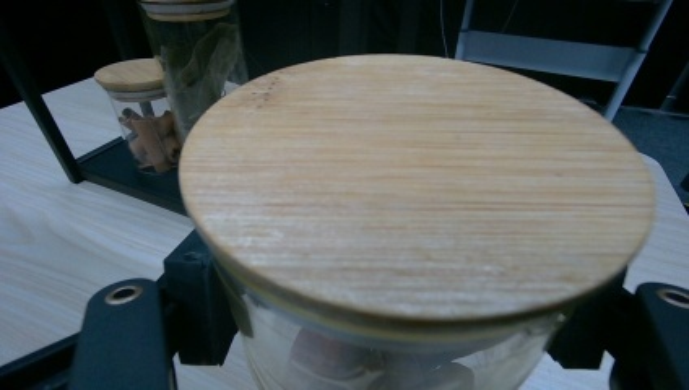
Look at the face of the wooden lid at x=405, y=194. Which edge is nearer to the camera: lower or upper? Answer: The lower edge.
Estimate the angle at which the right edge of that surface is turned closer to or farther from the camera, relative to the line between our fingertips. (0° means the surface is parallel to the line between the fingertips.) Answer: 0 degrees.
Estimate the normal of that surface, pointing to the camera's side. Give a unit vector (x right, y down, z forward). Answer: [0.01, -0.72, -0.69]
